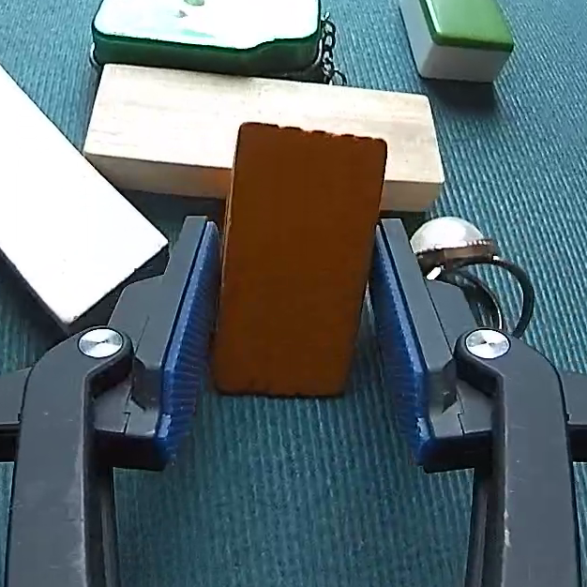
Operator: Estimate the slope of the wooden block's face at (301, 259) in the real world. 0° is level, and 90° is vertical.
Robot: 46°
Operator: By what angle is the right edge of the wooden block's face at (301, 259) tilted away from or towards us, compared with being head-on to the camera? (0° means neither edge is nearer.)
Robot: 4° away
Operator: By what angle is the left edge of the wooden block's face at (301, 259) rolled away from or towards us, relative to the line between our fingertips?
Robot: 2° towards
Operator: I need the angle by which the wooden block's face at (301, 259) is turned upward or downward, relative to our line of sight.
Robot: 20° down
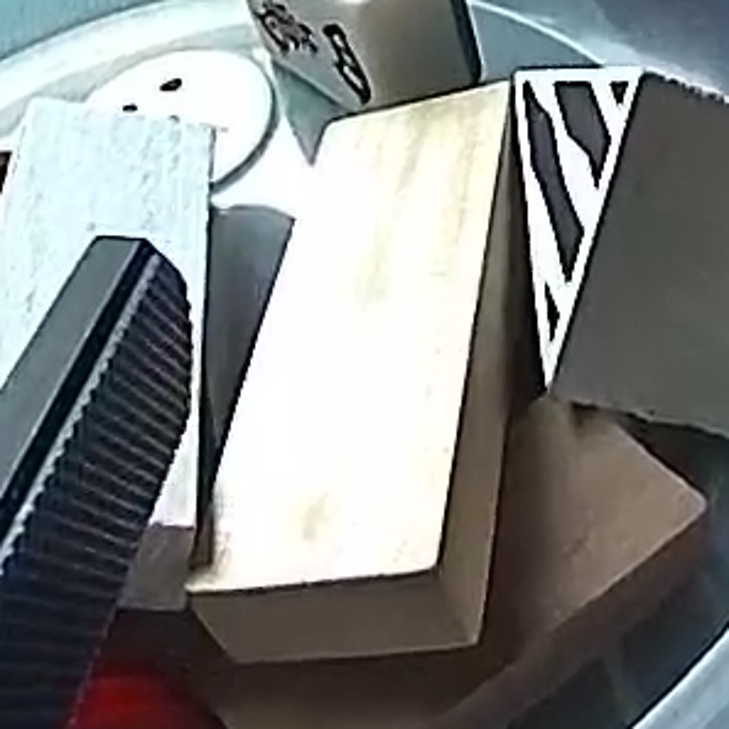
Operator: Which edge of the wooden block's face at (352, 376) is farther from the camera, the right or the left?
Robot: left
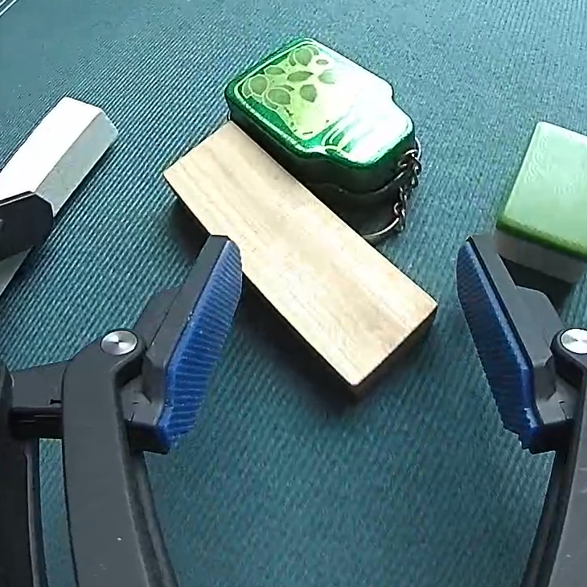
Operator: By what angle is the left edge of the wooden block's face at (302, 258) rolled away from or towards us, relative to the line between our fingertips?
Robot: 7° away
